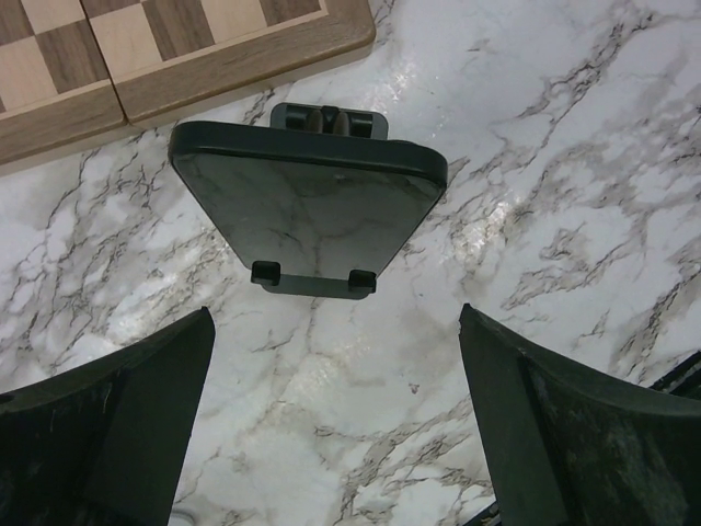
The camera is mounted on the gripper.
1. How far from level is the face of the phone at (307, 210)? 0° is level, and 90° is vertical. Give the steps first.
Normal (right, down, forward): x=-0.07, y=0.98, z=-0.20
Up: x=0.04, y=0.15, z=-0.99
Result: 70°
